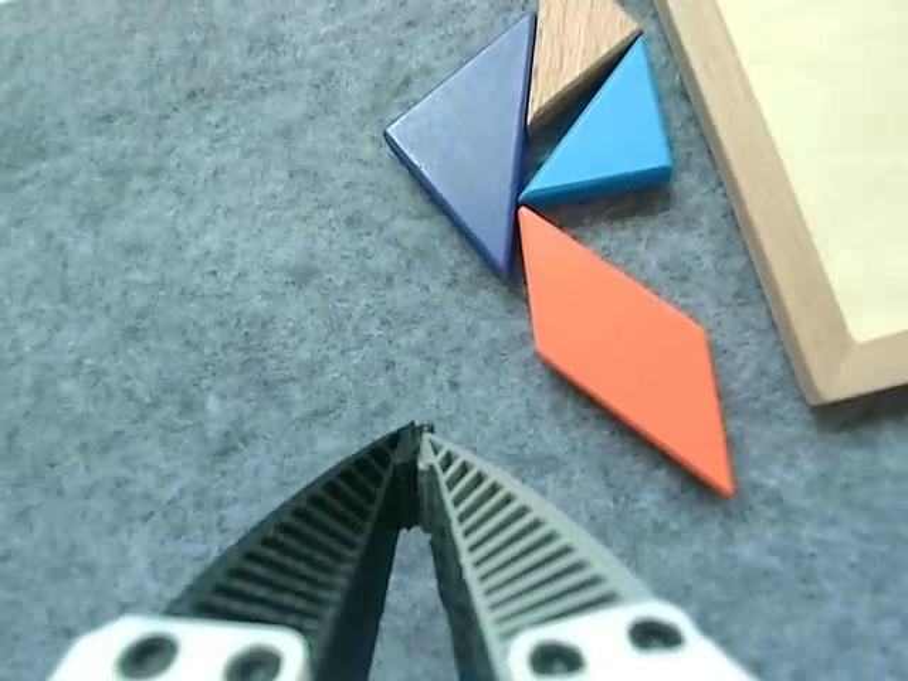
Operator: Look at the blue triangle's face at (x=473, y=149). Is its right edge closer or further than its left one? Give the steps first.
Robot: Normal (right, down, forward): [-0.20, -0.16, -0.97]
Result: closer
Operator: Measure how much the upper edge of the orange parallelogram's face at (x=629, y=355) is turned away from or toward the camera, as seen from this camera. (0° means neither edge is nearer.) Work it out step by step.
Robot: Normal (right, down, forward): [-0.22, -0.16, -0.96]
Result: 8° away
